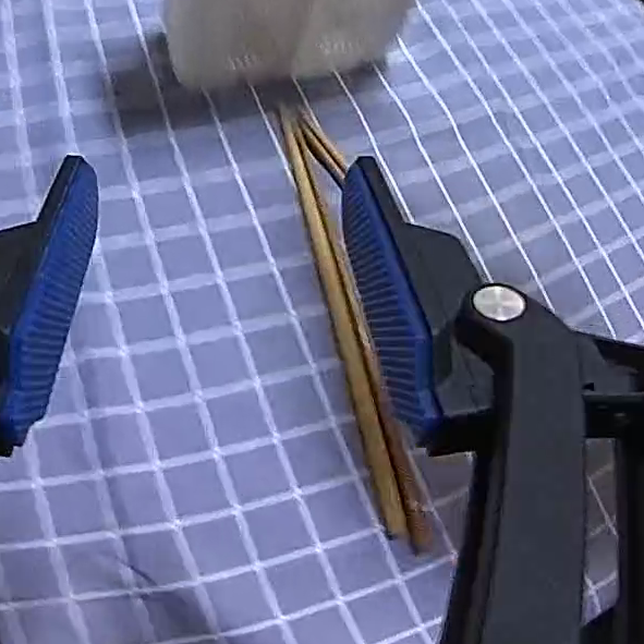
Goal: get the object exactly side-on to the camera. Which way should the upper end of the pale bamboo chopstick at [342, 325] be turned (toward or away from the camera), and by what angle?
turn it toward the camera by 16°
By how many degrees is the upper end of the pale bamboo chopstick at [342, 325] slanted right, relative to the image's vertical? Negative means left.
-15
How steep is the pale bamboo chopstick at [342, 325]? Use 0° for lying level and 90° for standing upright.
0°
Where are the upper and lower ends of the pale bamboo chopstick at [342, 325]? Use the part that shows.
[281, 109] and [399, 537]
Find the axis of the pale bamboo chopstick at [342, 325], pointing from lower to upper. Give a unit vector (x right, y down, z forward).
[-0.25, -0.93, 0.26]
